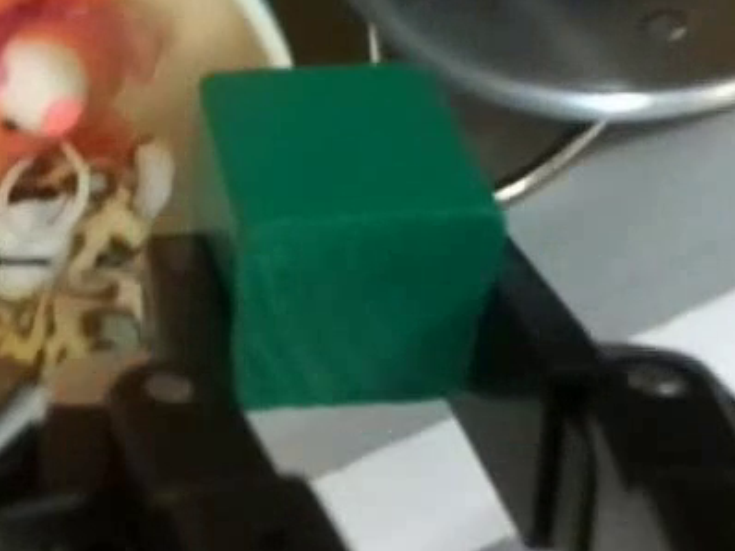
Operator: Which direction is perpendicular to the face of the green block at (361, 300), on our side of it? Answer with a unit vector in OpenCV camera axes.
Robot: (0.20, 0.53, -0.82)
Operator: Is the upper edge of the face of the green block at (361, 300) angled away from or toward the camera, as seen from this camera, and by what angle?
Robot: 34 deg toward.
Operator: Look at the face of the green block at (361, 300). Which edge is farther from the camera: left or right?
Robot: Right.
